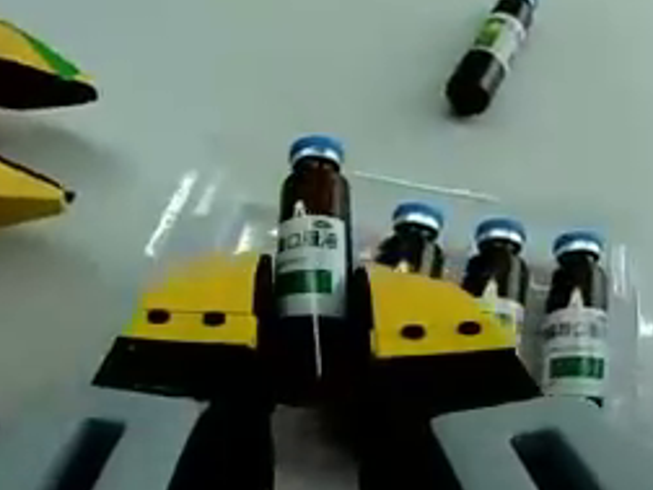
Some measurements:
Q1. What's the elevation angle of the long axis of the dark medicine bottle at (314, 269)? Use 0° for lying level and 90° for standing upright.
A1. 5°

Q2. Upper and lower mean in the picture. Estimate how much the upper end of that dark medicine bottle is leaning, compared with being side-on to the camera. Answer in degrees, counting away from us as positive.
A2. 29

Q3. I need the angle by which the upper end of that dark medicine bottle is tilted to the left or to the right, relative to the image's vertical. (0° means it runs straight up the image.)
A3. 2° right

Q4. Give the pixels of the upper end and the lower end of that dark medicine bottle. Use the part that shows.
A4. (320, 135) and (309, 401)

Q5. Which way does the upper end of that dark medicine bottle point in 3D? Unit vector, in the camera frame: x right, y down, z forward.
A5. x=0.02, y=-0.87, z=0.50

